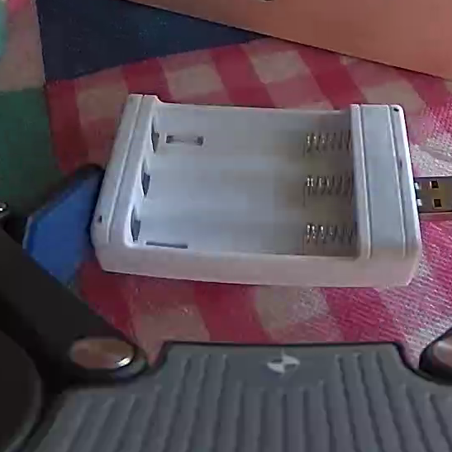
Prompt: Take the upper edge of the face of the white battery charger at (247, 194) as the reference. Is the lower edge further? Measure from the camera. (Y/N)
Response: N

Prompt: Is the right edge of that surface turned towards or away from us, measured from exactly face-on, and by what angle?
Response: towards us by 2°

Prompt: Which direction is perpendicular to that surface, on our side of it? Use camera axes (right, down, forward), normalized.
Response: (-0.07, -0.48, -0.87)

